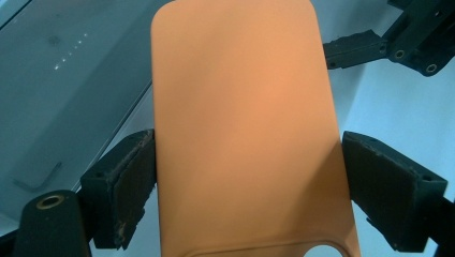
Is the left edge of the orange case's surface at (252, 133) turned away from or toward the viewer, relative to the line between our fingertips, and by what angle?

1 degree away

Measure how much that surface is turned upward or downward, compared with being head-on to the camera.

10 degrees up

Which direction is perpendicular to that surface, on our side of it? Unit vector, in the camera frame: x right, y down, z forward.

(-0.01, -0.19, -0.98)

